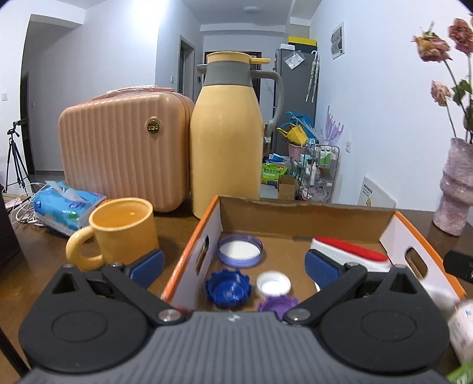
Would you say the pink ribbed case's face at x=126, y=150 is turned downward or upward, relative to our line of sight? down
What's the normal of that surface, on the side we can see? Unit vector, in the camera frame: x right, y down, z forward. [-0.04, 0.38, -0.92]
